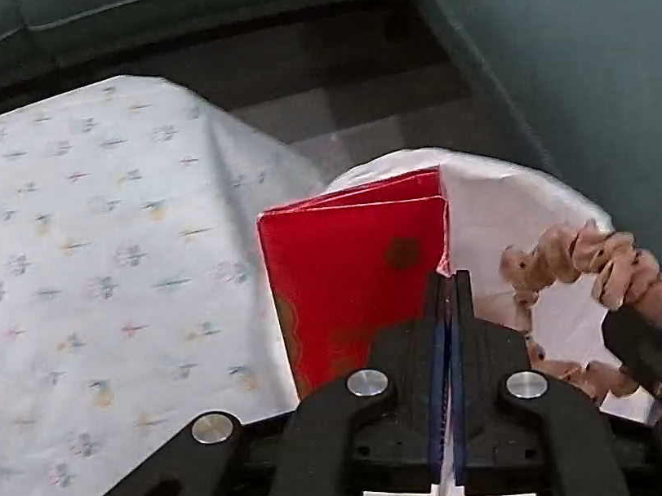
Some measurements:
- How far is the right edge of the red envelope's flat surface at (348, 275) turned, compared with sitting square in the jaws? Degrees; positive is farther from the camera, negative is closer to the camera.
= 5
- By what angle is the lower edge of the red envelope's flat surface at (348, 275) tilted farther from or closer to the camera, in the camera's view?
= Farther by 23 degrees
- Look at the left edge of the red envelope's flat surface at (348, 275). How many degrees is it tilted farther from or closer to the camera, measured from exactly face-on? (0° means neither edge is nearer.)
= Farther by 6 degrees
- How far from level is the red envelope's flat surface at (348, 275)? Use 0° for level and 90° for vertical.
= 49 degrees
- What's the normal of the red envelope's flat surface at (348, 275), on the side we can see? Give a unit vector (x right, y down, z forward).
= [-0.13, 0.34, -0.93]
